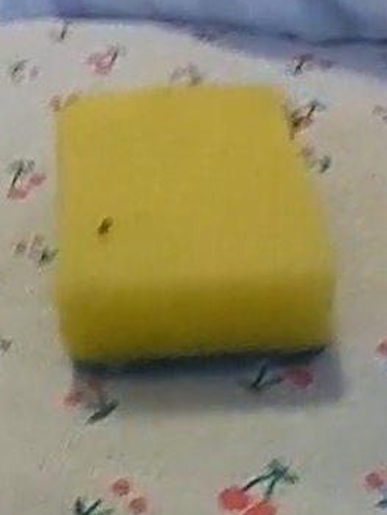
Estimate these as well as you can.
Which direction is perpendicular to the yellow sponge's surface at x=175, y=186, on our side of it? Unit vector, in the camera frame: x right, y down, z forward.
(-0.01, -0.75, -0.66)
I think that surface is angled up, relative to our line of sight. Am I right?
yes
